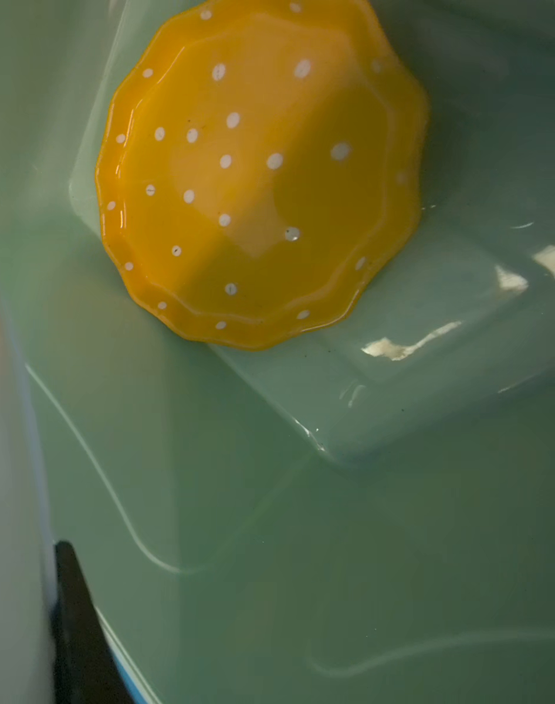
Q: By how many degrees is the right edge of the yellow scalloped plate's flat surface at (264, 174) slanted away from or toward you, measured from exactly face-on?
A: 24° toward.
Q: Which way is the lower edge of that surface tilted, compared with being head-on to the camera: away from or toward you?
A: Away.
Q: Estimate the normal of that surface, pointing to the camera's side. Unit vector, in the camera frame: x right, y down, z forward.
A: (-0.40, 0.39, -0.83)
